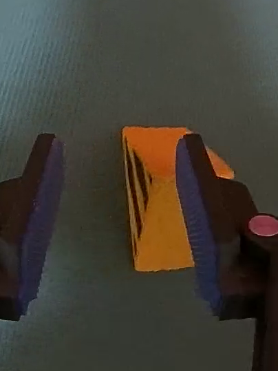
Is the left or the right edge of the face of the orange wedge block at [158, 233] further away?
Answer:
right
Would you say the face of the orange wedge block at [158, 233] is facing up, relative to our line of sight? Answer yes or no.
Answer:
no
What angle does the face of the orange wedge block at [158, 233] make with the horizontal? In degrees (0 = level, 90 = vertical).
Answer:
49°
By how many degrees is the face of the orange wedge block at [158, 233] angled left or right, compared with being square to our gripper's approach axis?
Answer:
right by 3°
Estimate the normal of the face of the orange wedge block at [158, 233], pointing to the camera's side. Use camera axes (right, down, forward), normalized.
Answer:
[0.10, 0.53, -0.84]
